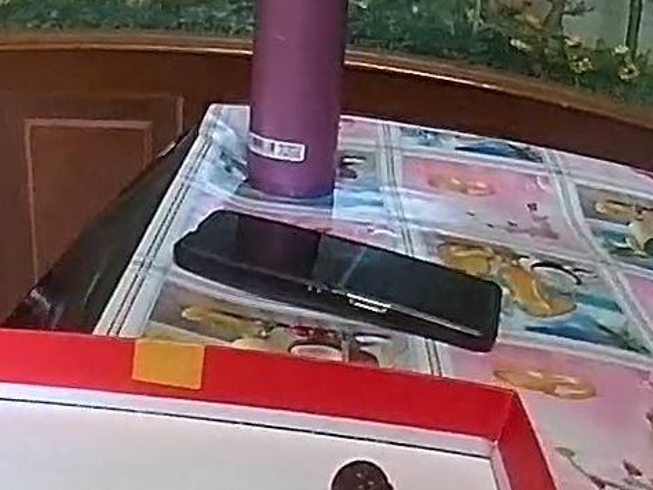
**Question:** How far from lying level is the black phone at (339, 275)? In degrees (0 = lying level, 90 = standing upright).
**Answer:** 1°

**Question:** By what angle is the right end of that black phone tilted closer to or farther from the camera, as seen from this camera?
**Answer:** 8° closer

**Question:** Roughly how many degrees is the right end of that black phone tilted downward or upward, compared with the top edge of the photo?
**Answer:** 15° down

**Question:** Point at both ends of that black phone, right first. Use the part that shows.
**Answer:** (499, 322) and (176, 235)

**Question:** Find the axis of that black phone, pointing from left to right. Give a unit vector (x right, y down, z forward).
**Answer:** (0.96, 0.23, -0.16)

